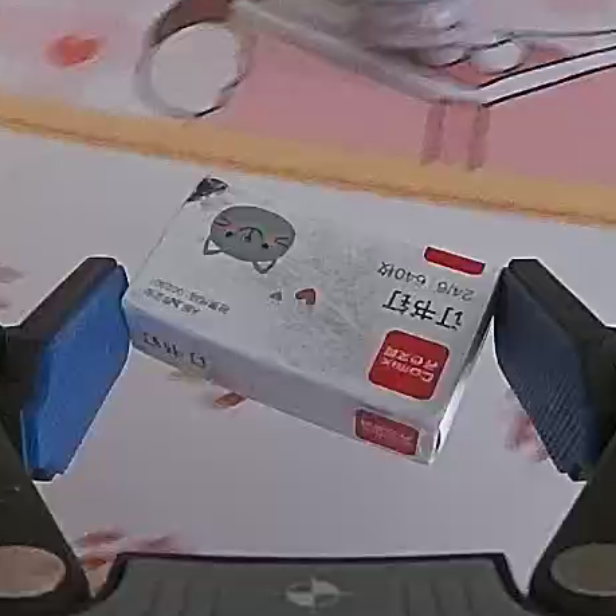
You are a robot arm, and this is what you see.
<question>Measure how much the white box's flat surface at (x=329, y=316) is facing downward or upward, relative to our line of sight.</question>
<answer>30 deg up</answer>
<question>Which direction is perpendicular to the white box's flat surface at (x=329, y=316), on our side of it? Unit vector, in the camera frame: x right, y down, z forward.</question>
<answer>[-0.05, -0.51, -0.86]</answer>
